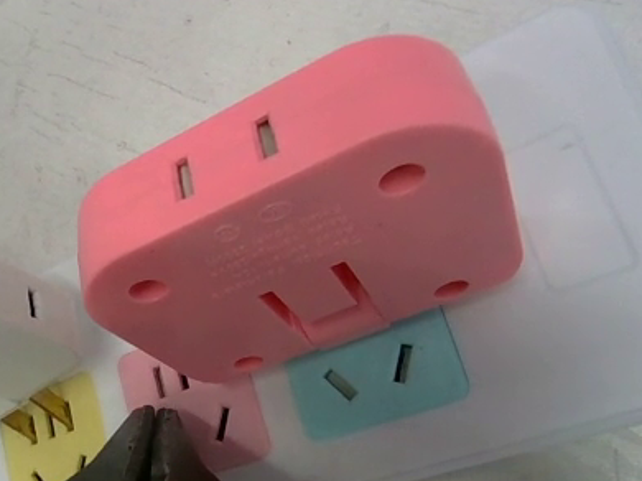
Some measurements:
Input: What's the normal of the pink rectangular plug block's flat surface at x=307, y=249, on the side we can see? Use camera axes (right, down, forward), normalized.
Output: x=0.24, y=0.79, z=-0.56
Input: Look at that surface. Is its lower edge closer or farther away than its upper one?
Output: farther away
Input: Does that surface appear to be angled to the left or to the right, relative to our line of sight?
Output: right
